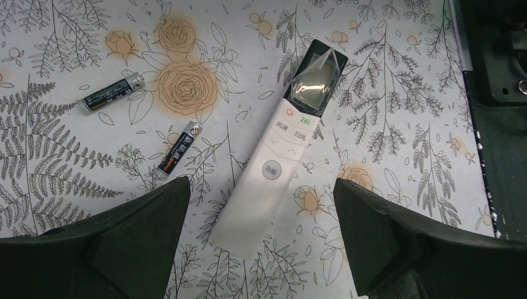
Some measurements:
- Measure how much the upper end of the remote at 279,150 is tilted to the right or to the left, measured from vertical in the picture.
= 27 deg right
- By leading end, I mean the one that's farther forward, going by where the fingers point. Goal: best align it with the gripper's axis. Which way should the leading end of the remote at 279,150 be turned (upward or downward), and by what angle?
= turn it 27 deg down
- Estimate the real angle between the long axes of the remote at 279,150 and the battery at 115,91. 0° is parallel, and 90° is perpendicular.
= 30 deg
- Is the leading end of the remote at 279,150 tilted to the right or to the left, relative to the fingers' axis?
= right
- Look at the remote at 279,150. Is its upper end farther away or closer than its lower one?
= farther away
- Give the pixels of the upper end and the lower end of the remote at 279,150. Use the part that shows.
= 333,47 and 227,251
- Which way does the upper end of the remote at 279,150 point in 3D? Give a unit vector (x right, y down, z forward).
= (0.46, -0.86, 0.21)
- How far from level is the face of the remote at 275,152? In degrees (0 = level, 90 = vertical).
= 3 deg
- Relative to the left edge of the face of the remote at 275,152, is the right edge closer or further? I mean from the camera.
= further
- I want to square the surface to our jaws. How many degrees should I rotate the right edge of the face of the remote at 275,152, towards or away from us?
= turn it 7 deg towards us
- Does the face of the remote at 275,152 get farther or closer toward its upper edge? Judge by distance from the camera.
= farther
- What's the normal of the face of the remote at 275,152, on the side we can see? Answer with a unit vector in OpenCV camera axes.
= (0.12, -0.17, -0.98)
